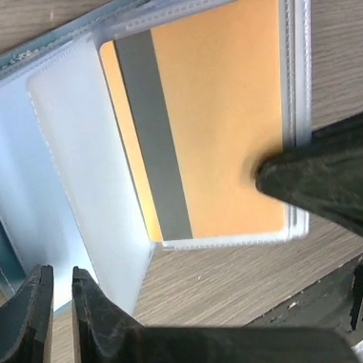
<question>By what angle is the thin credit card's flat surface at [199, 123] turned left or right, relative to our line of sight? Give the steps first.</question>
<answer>Normal (right, down, forward): [-0.24, 0.43, -0.87]
Result: 12° left</answer>
